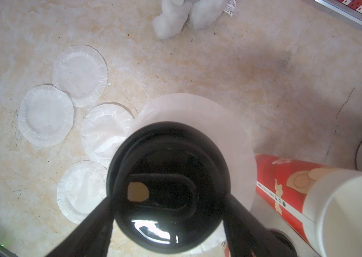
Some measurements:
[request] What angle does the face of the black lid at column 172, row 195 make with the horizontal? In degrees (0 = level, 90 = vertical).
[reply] 4°
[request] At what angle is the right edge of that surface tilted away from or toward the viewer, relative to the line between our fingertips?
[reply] 3° toward
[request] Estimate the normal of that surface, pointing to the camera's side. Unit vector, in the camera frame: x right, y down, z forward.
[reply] x=0.05, y=0.07, z=-1.00
